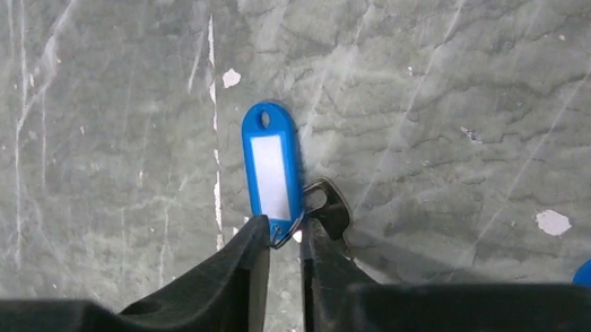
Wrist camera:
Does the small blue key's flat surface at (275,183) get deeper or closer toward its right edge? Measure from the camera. Closer
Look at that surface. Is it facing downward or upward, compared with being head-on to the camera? Down
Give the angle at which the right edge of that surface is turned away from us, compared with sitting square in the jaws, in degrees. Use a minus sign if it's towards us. -31
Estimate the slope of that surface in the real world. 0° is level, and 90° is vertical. 2°
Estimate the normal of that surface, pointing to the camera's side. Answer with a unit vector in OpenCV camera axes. x=-0.53, y=0.21, z=-0.82
